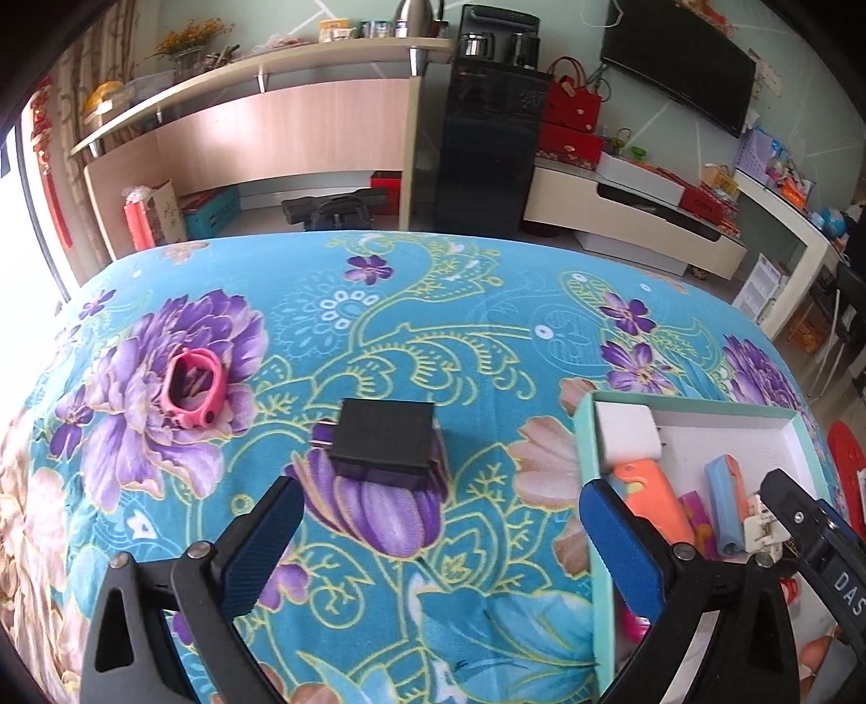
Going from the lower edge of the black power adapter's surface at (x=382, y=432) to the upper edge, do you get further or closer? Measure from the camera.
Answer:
Further
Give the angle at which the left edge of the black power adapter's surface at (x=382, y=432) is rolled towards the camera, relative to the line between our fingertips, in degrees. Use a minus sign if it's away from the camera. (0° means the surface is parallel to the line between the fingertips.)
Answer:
1
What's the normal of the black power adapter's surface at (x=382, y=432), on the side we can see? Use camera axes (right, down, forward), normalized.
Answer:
[0.02, -0.69, -0.73]
